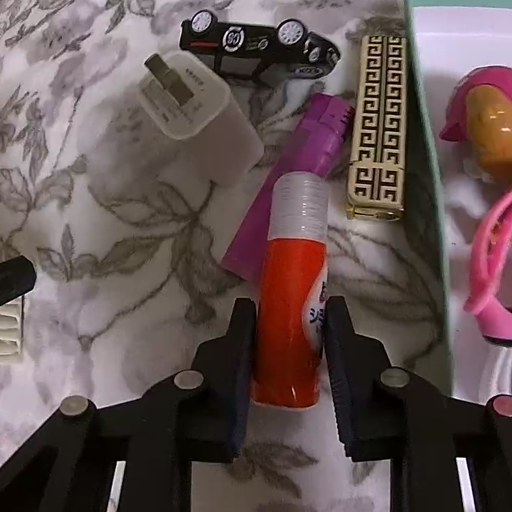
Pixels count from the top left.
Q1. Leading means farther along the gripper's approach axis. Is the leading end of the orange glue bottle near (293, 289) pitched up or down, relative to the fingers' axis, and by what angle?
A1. 53° up.

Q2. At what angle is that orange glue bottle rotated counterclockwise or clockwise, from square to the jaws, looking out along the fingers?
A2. 6° clockwise.

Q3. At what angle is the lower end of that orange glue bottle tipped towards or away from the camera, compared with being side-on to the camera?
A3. 11° towards.

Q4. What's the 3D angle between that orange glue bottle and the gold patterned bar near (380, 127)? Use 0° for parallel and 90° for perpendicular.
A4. 6°.

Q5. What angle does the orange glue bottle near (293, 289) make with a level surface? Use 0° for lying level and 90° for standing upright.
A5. 4°.

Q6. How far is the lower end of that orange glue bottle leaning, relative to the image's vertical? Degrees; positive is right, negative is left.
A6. -5

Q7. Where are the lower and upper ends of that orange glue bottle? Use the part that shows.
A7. (282, 406) and (303, 172)

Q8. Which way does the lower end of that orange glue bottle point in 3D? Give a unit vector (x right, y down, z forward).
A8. (-0.12, 0.96, -0.25)

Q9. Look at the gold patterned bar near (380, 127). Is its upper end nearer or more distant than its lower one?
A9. More distant.

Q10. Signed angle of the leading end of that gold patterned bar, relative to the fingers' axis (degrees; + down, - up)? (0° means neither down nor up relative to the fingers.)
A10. -58

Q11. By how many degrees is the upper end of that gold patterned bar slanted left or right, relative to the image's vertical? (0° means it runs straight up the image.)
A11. 3° right.

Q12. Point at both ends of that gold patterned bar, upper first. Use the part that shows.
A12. (384, 35) and (373, 219)

